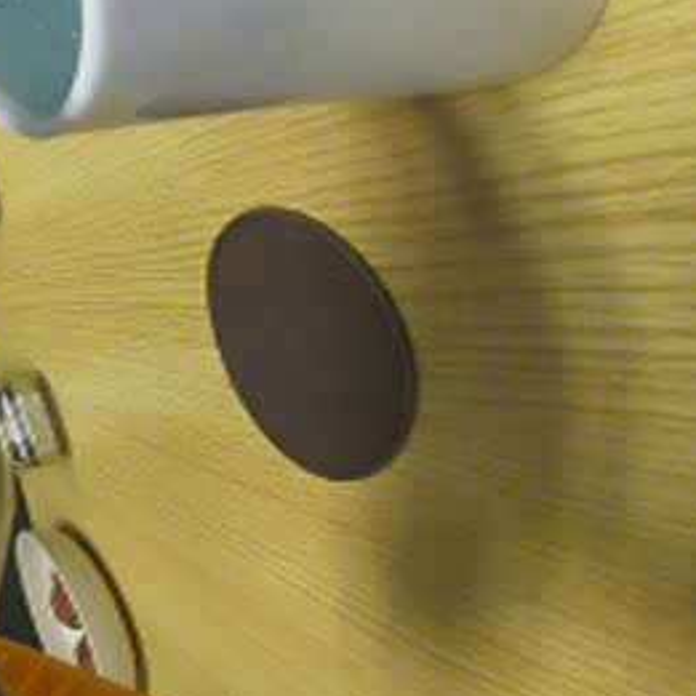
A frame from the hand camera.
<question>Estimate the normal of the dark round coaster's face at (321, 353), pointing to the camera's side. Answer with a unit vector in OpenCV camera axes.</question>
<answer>(-0.74, 0.32, -0.59)</answer>
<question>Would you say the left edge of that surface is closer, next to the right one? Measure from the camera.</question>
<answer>no</answer>
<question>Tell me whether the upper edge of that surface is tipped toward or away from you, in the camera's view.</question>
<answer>toward</answer>
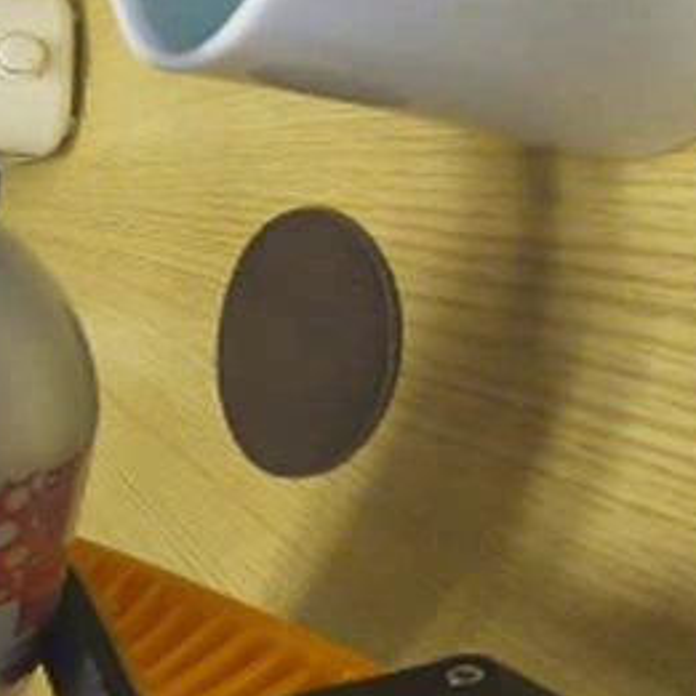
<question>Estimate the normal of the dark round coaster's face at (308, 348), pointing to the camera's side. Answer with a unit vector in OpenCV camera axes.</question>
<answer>(-0.80, 0.00, -0.60)</answer>
